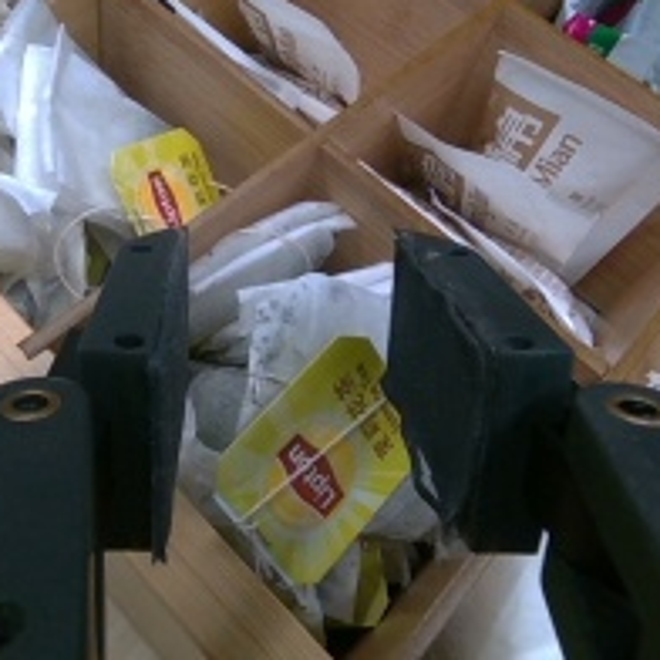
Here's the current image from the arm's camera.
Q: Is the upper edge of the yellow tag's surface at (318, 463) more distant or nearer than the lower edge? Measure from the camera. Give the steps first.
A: Normal (right, down, forward): x=0.59, y=0.16, z=-0.79
Result: nearer
